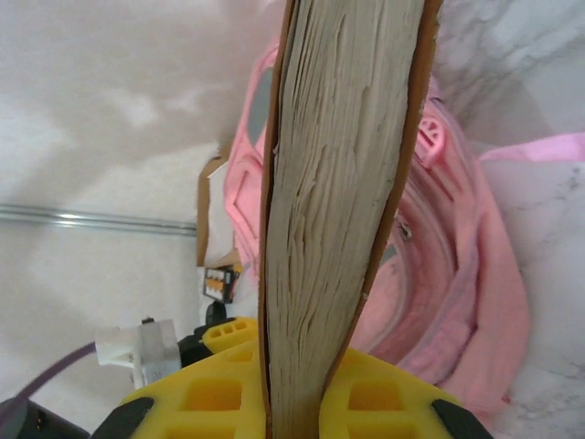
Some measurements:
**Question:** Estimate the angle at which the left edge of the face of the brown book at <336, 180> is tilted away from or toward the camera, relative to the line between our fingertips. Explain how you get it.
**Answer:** Normal (right, down, forward): x=0.01, y=0.21, z=-0.98
Line between the fingertips: x=1.00, y=0.00, z=-0.01
Result: toward the camera by 1°

